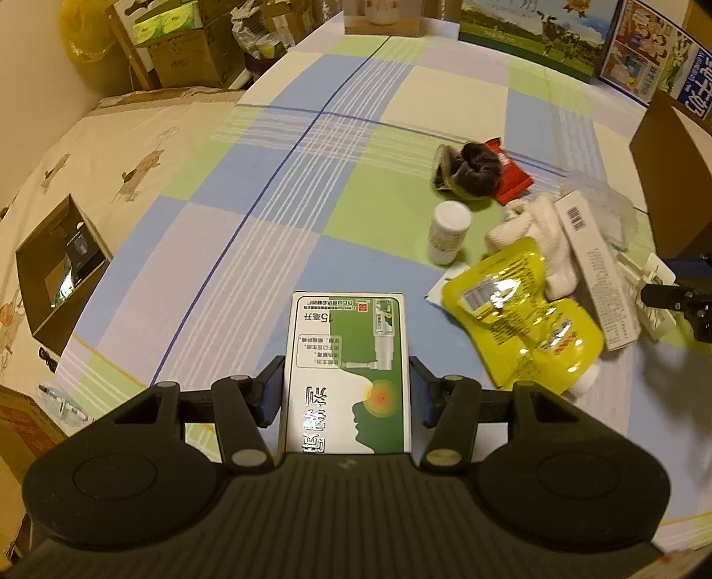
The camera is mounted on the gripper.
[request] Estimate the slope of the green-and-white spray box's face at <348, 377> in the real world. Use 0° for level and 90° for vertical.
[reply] 4°.
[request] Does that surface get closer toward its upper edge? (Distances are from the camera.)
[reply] No.
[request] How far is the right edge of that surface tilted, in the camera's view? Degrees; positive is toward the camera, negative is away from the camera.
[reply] 1
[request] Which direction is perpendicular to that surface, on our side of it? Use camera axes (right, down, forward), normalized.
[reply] [0.01, -0.50, -0.87]
